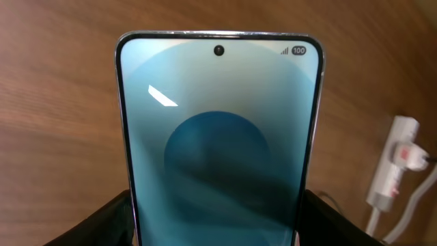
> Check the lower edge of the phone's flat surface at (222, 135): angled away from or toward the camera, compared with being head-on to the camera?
Away from the camera
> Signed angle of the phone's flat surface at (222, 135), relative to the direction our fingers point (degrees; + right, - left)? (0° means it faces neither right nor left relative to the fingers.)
0
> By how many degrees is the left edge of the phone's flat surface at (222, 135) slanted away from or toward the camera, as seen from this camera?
1 degree toward the camera
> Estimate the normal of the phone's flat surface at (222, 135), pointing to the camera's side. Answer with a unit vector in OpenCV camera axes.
x=-0.01, y=0.28, z=-0.96
